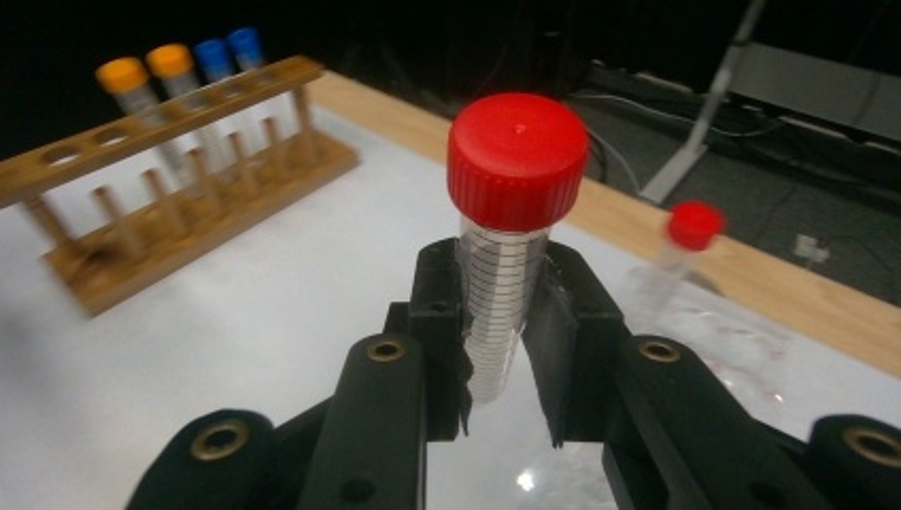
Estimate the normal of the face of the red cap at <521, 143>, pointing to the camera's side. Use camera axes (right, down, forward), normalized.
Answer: (-0.04, -0.56, -0.83)
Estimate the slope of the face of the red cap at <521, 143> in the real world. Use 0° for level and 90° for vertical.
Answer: 12°
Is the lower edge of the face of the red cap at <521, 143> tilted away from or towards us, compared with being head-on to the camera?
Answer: Towards
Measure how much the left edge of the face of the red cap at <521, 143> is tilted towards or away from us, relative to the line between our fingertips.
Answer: 3° away
